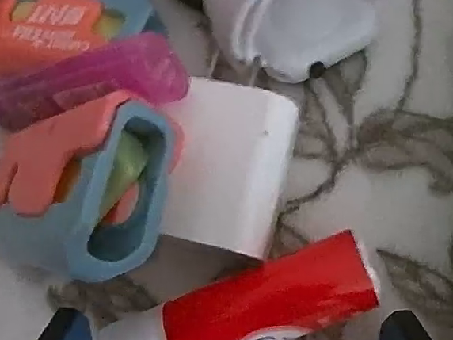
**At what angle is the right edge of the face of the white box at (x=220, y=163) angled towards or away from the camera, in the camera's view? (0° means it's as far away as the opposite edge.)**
5° towards.

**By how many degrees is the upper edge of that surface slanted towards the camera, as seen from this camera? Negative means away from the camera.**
-15

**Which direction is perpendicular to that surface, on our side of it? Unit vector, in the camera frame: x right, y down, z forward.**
(-0.07, -0.25, -0.97)

